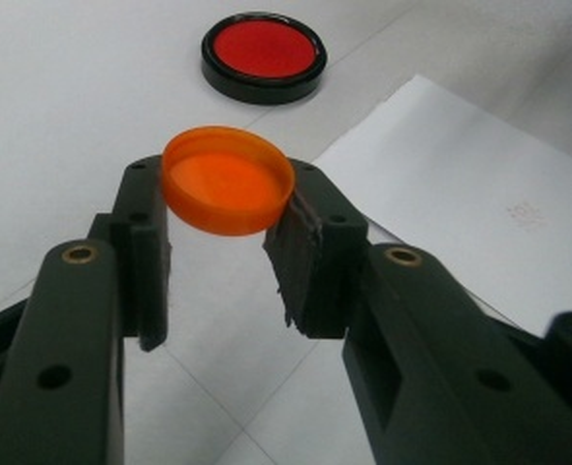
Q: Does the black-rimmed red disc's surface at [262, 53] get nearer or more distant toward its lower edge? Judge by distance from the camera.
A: Nearer
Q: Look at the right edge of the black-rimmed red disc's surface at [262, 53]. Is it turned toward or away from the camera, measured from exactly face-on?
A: Away
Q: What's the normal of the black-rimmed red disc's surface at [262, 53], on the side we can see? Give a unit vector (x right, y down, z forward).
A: [0.22, -0.55, -0.80]
